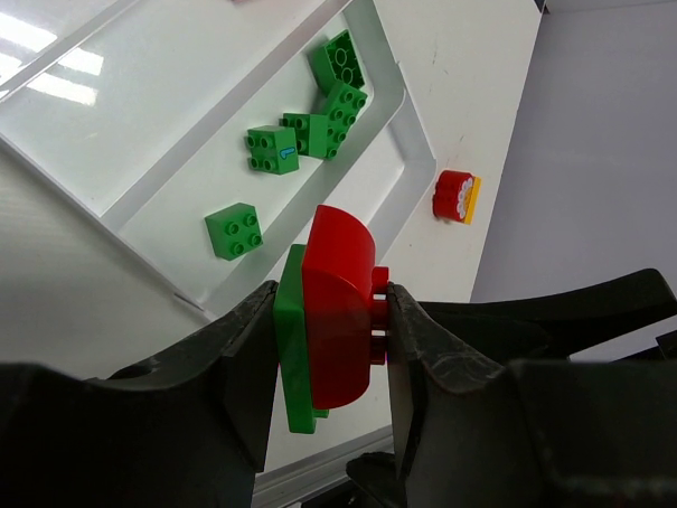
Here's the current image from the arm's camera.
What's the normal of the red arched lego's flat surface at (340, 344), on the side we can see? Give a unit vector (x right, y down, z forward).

(-0.04, 0.60, -0.80)

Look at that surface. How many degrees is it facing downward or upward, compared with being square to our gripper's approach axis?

Upward by 15 deg

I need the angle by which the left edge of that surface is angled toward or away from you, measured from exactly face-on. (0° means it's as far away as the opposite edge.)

Away from me by 3 deg

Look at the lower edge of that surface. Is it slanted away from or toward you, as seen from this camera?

Away from me

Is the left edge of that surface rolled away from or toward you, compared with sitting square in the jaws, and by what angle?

Away from me by 1 deg

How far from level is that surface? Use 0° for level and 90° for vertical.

52 deg

